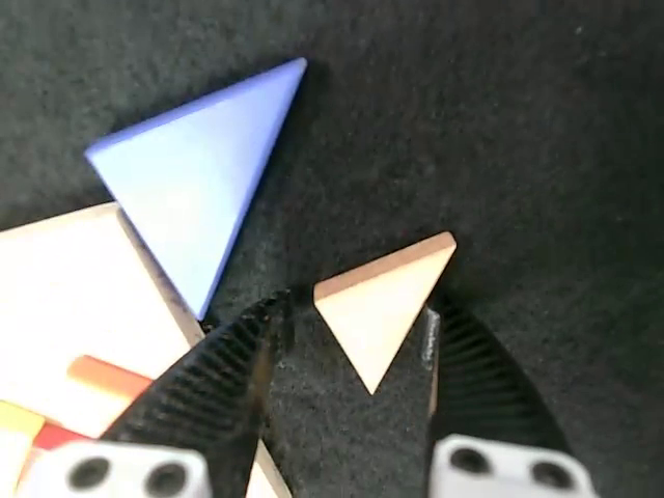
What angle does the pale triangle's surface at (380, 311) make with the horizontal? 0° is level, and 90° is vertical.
2°.
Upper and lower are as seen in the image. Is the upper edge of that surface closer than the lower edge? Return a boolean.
True
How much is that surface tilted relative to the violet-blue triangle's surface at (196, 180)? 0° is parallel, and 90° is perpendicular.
1°.
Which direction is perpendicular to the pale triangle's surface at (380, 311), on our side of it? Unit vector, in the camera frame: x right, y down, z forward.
(0.00, 0.52, -0.85)
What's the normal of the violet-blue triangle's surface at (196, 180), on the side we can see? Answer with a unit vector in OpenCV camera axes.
(-0.02, 0.52, -0.85)
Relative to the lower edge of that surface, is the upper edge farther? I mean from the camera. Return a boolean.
False
